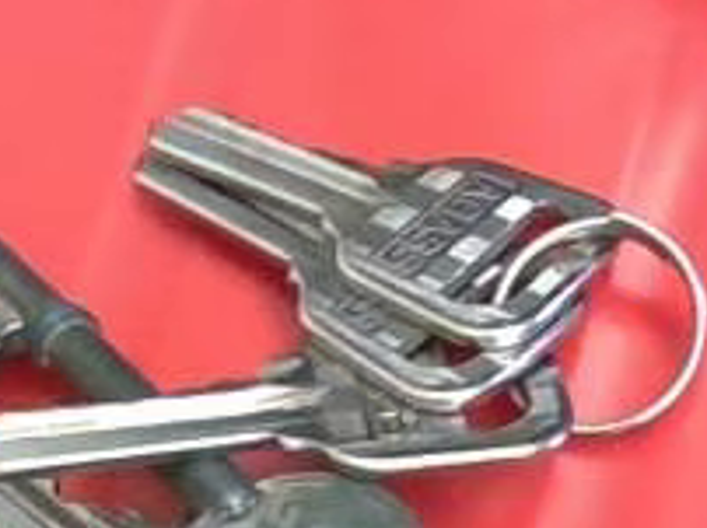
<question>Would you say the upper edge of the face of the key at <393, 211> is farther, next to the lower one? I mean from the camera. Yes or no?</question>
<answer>Yes.</answer>
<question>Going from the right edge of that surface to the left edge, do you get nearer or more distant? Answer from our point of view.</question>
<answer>More distant.</answer>
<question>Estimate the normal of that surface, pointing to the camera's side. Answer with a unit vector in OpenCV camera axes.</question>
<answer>(-0.19, -0.74, -0.65)</answer>
